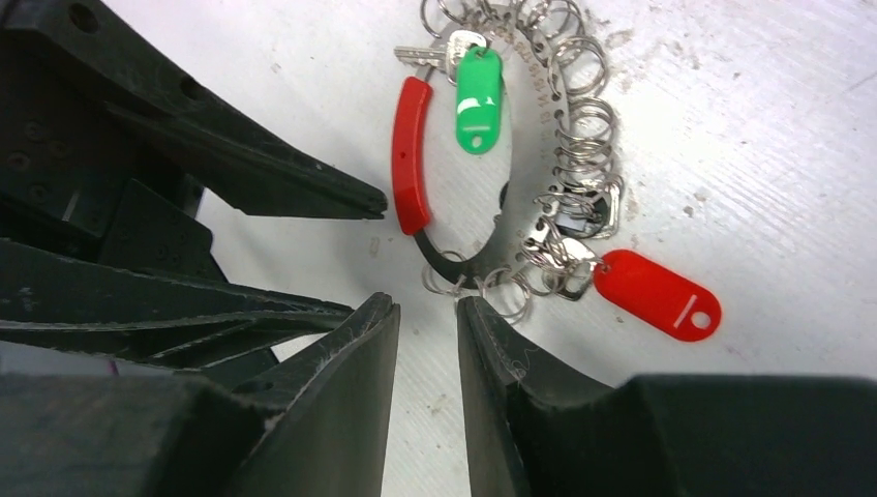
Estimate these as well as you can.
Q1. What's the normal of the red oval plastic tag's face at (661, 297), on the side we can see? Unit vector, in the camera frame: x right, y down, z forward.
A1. [-0.45, -0.02, -0.89]

